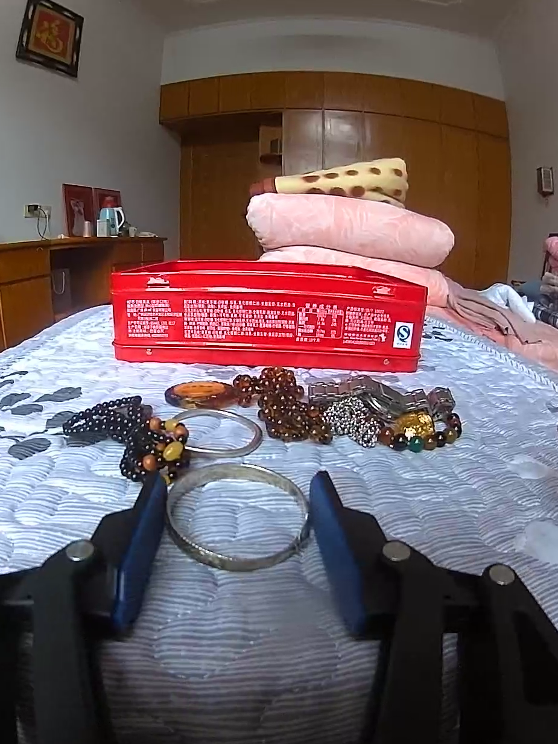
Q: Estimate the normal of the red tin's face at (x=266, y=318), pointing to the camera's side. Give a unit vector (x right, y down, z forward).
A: (0.06, 0.32, -0.95)
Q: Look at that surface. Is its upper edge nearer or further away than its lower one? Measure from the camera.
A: nearer
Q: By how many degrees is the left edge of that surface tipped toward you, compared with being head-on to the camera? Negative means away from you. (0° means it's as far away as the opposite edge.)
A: 1
